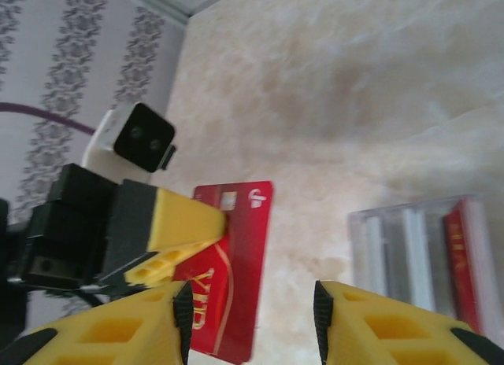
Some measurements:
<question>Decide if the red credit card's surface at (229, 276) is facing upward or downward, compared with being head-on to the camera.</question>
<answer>Upward.</answer>
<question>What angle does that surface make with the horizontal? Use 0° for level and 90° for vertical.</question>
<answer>20 degrees.</answer>
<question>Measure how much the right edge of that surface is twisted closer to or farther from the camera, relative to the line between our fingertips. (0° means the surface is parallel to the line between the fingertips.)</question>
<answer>30 degrees closer to the camera.</answer>
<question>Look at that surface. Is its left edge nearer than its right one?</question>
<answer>Nope.</answer>
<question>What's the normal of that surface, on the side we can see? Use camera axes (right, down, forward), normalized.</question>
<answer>(-0.49, -0.38, -0.78)</answer>
